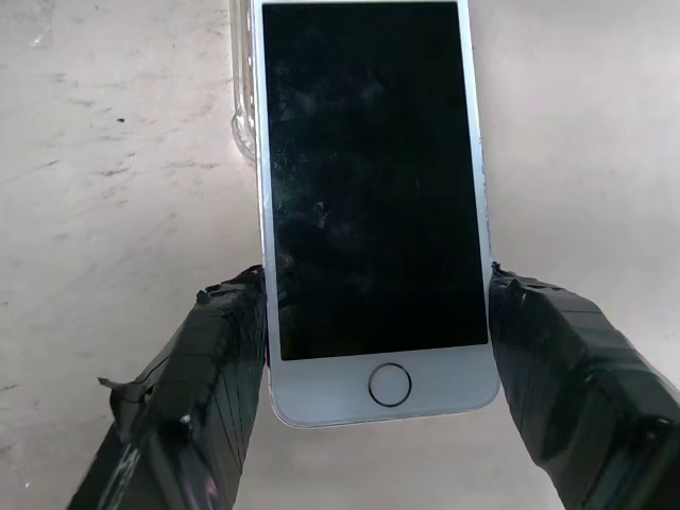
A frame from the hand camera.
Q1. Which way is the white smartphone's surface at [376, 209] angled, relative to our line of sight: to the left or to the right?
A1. To the right

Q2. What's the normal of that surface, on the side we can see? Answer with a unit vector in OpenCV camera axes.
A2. x=0.08, y=-0.05, z=-1.00

